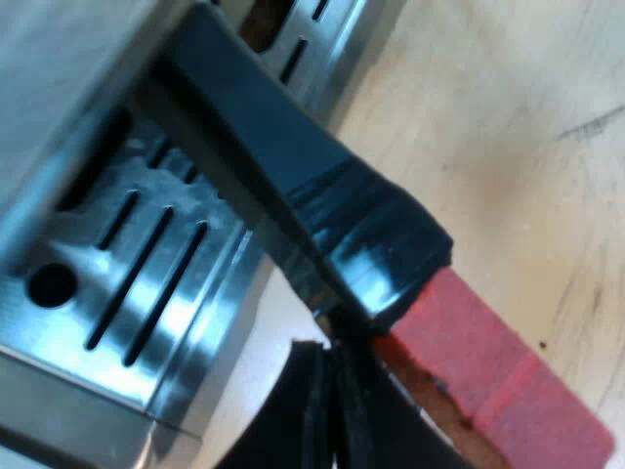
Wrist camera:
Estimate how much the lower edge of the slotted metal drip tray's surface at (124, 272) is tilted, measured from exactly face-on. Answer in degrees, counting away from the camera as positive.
-18
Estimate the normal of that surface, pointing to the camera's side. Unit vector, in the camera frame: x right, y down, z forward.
(0.21, -0.37, -0.91)
